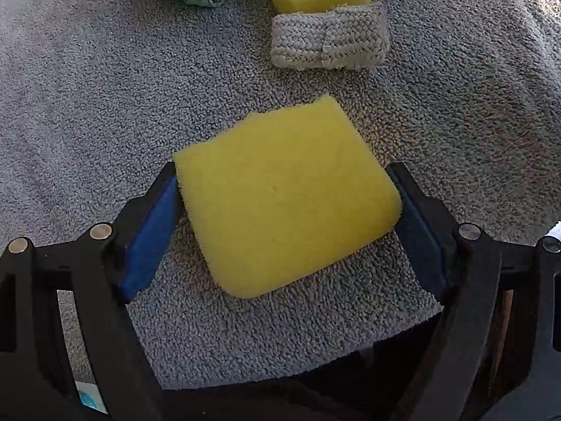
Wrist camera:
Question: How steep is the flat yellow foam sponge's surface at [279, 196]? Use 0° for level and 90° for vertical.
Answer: 2°

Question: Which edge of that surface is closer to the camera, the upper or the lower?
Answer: The lower edge

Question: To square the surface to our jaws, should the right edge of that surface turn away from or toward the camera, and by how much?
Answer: Turn it away from the camera by 6°

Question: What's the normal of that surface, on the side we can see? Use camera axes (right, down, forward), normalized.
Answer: x=-0.09, y=-0.20, z=-0.98

